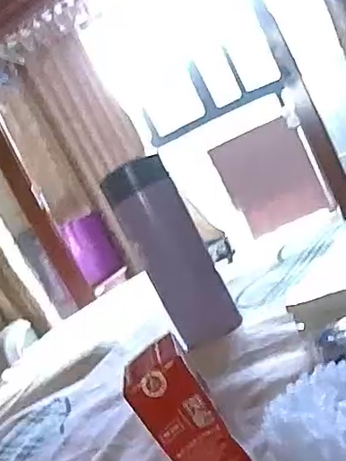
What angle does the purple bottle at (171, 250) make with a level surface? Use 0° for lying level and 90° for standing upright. 87°.
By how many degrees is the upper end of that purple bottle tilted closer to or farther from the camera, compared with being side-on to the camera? 2° closer to the camera.
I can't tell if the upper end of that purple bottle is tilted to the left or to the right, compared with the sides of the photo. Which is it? To the left.
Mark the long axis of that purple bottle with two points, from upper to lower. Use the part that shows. (129, 161) and (216, 339)
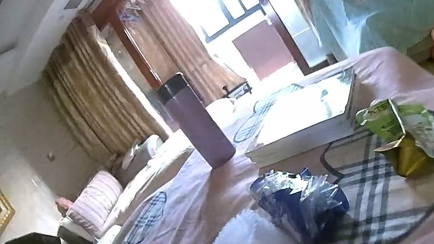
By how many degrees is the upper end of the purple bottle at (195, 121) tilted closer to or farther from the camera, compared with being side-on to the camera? 3° closer to the camera.
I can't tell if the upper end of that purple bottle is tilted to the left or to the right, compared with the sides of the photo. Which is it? To the left.
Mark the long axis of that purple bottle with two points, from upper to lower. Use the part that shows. (167, 80) and (226, 162)
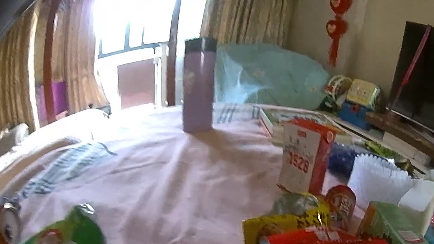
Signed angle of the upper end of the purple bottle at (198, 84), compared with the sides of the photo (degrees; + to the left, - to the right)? -4
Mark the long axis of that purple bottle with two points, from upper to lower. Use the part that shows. (203, 37) and (196, 133)
